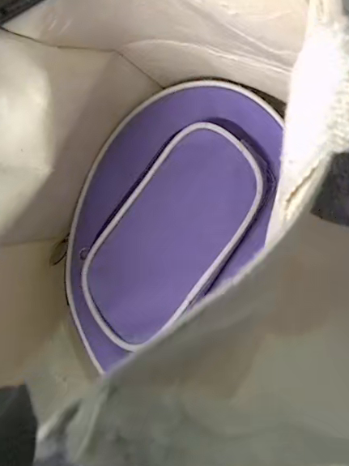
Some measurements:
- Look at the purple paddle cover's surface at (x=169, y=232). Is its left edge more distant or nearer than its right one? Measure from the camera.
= more distant
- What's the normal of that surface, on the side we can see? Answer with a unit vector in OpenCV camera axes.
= (-0.58, -0.12, -0.81)
